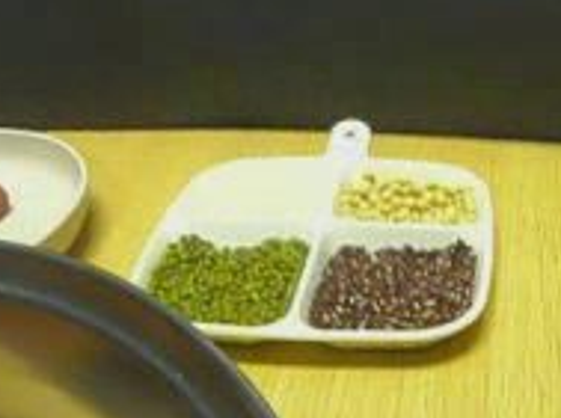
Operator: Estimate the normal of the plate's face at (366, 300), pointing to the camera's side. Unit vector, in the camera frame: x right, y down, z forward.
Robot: (-0.06, -0.86, -0.51)
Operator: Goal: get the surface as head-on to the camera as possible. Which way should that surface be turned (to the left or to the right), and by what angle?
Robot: Turn it 1 deg right.
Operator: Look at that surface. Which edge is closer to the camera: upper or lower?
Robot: Lower.
